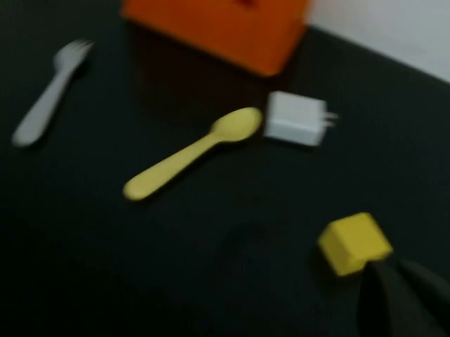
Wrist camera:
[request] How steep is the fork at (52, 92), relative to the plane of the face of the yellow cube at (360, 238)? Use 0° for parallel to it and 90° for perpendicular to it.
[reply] 3°
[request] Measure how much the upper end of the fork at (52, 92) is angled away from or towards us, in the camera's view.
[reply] away from us by 41°
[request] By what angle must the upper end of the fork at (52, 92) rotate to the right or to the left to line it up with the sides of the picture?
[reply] turn it to the left by 28°
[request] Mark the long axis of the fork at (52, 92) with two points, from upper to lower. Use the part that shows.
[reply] (81, 36) and (22, 149)
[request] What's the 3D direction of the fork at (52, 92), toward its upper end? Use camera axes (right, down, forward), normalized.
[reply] [0.12, -0.78, 0.61]
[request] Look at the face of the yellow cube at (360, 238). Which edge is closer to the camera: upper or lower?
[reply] the lower edge
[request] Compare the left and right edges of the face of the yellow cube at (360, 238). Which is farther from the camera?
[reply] the right edge
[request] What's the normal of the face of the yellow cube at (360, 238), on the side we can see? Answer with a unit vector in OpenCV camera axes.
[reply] [0.16, -0.54, -0.82]
